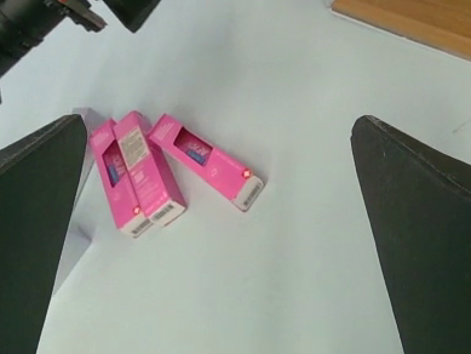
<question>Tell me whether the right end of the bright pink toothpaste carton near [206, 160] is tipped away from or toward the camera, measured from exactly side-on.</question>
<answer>Toward</answer>
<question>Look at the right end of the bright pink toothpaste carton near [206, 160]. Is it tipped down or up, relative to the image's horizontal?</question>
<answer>Down</answer>
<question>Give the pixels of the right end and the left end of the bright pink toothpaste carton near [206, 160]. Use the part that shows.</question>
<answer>[257, 196] and [155, 125]</answer>
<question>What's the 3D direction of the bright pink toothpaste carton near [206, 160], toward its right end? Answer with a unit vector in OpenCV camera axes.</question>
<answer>(0.64, 0.43, -0.63)</answer>
